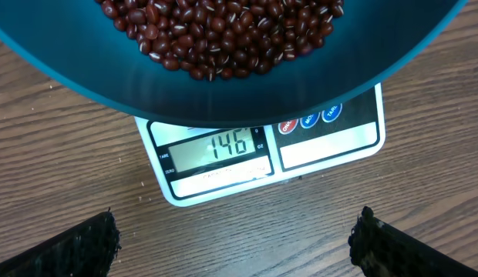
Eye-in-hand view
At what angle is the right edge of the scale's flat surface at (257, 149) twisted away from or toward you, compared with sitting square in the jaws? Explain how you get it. Normal (right, down, forward): x=0.07, y=0.24, z=-0.97
Line between the fingertips: x=1.00, y=0.01, z=-0.01
Result: 5° away from me
